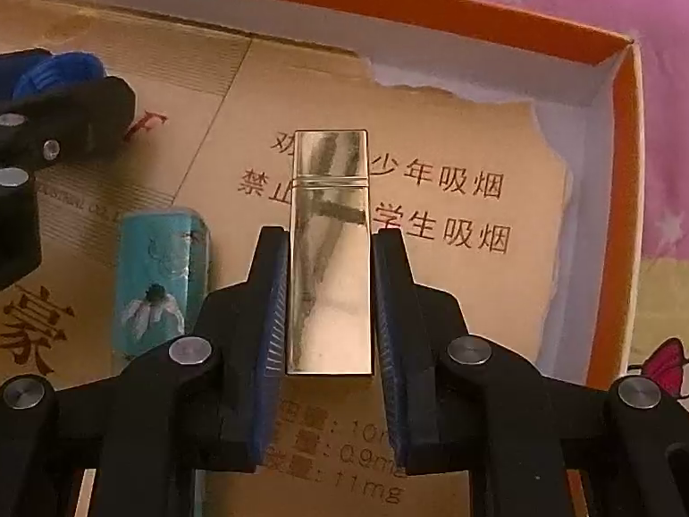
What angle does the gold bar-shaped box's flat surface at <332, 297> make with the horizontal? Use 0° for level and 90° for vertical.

5°

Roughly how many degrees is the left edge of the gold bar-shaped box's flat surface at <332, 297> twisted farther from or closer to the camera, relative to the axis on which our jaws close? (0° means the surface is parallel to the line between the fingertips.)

0°

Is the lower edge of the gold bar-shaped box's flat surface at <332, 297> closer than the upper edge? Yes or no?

yes

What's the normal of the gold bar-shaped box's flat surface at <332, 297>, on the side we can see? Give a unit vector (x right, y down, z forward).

x=0.02, y=-0.34, z=-0.94

